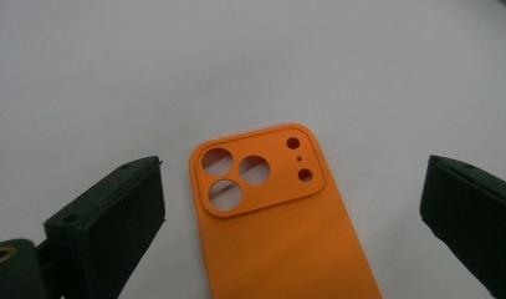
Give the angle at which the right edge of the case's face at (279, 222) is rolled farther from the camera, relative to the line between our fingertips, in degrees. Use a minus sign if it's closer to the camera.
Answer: 3
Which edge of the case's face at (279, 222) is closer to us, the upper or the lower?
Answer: The lower edge.
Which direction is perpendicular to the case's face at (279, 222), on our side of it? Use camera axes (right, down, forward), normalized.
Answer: [0.02, -0.43, -0.90]
